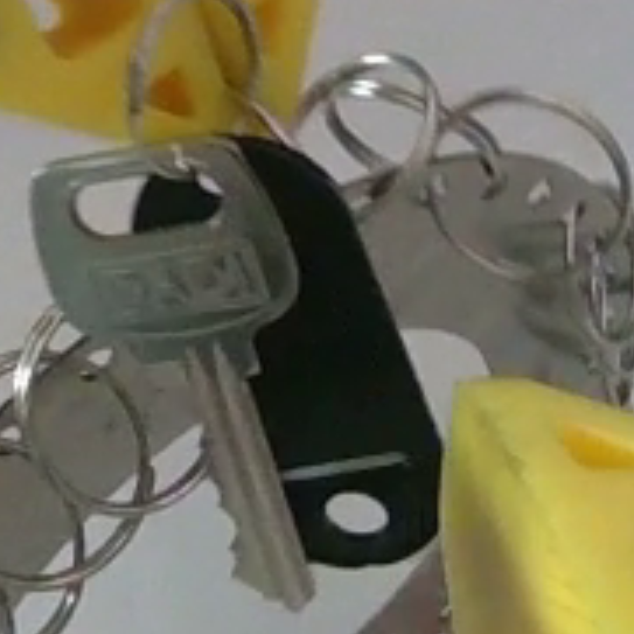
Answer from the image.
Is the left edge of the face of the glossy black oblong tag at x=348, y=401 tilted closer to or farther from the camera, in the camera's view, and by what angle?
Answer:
3 degrees farther from the camera.
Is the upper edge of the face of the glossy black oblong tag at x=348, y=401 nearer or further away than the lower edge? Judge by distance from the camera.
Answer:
Nearer.
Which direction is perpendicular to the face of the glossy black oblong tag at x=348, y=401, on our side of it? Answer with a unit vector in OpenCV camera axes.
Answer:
[-0.06, 0.54, -0.84]
